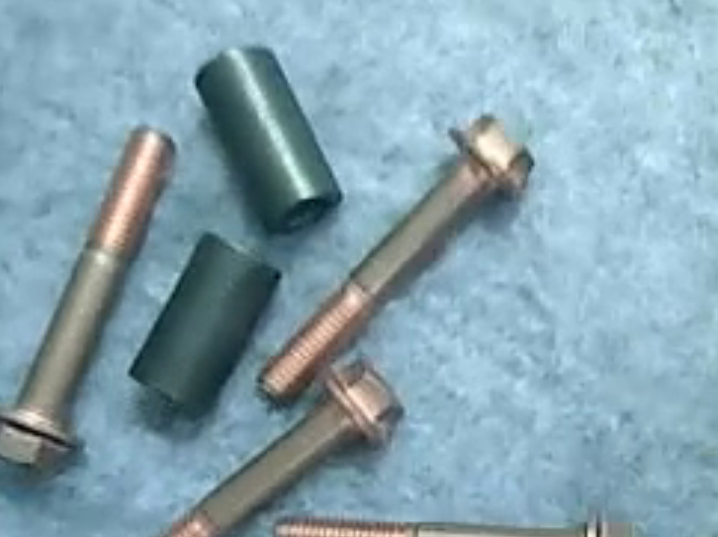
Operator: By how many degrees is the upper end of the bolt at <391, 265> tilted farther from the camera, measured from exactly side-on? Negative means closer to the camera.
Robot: 0
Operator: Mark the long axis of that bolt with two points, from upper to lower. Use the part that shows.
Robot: <513, 136> and <267, 394>
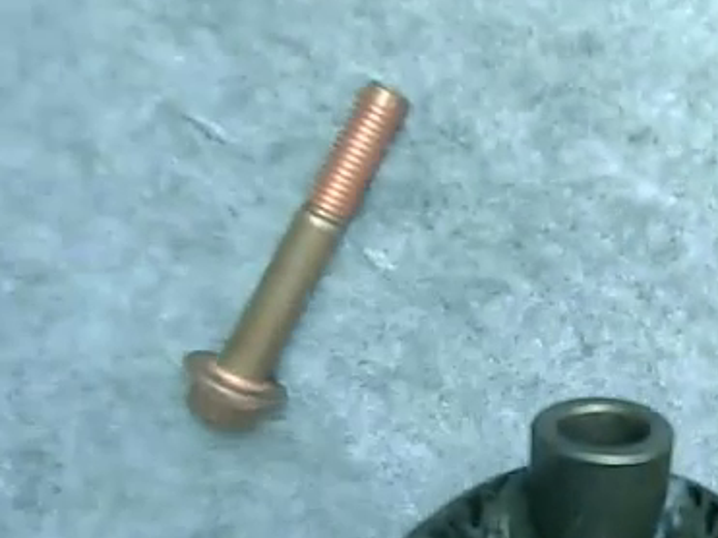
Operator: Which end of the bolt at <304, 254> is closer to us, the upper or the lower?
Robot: Upper.
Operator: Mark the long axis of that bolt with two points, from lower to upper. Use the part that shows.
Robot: <213, 426> and <392, 89>
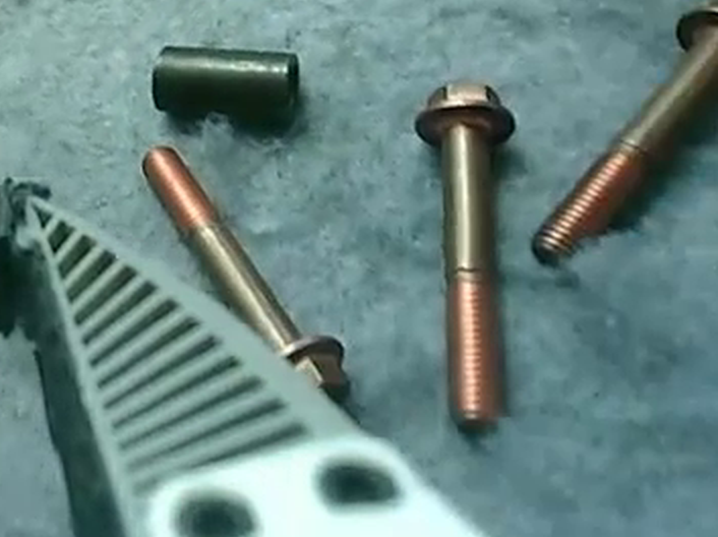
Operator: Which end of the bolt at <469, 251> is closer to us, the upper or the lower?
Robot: Lower.
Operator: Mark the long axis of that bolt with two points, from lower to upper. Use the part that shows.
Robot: <476, 431> and <463, 84>
